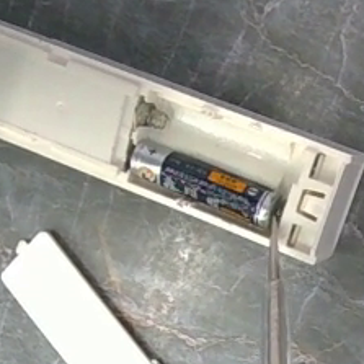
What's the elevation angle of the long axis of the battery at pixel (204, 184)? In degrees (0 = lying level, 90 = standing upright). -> 0°
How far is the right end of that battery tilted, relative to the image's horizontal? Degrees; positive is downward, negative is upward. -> 22
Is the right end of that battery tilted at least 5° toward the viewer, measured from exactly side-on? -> yes
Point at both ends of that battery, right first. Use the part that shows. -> (275, 213) and (131, 154)
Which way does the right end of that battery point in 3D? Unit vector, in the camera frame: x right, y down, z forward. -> [0.86, 0.33, -0.39]
